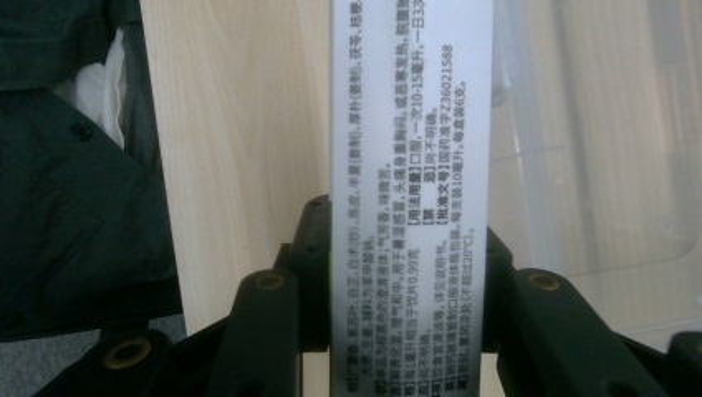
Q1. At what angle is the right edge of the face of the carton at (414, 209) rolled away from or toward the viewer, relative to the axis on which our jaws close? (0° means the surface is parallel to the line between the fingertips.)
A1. Away by 3°

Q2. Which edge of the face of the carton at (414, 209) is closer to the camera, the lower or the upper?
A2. Upper

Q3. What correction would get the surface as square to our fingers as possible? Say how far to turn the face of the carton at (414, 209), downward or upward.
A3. Turn it down by 11°

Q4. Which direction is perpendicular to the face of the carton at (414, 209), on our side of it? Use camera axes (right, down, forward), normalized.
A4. (0.05, 0.11, -0.99)

